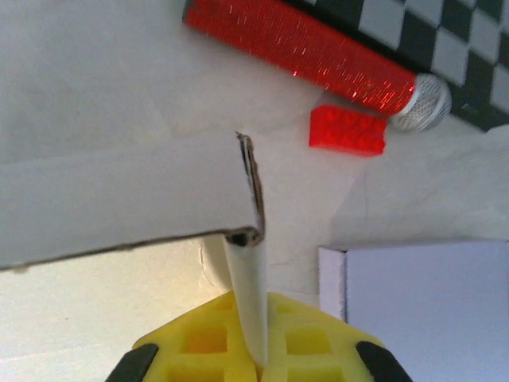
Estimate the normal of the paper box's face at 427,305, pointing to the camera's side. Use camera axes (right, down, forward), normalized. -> [0.43, -0.03, -0.90]
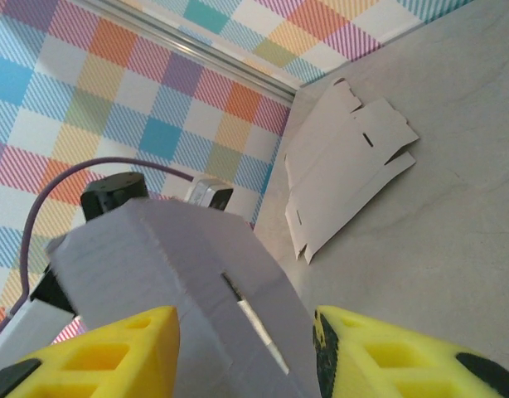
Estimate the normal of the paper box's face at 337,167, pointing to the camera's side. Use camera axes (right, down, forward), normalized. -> [-0.86, -0.34, -0.37]
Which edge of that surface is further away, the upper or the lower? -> Upper.
